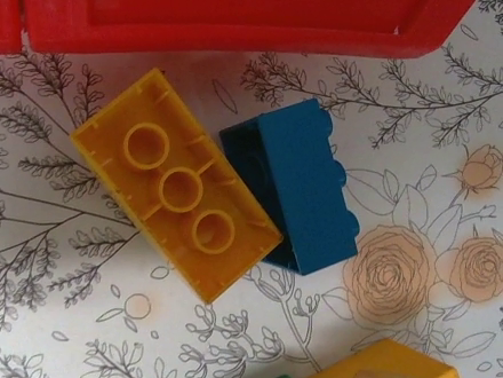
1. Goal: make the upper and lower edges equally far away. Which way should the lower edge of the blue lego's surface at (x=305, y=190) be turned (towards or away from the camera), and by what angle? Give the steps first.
Normal (right, down, forward): (0.39, 0.00, -0.92)
Result: 0°
